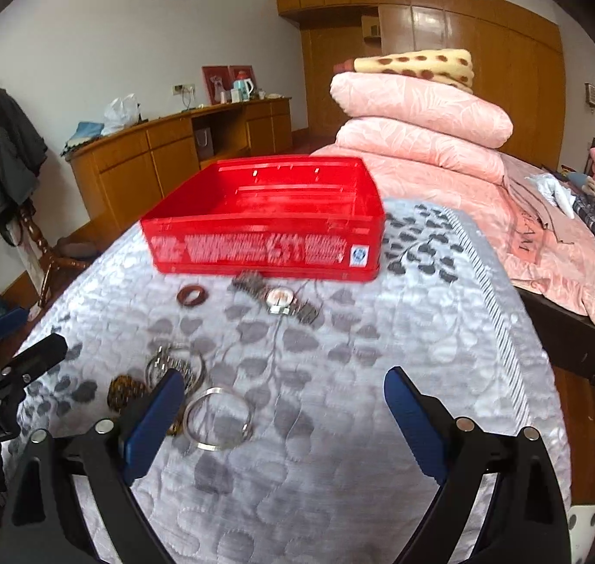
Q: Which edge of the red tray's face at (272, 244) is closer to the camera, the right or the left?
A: the right edge
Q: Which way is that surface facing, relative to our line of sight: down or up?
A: down
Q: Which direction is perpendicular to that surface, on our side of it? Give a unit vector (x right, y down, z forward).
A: x=-0.12, y=0.62, z=-0.77
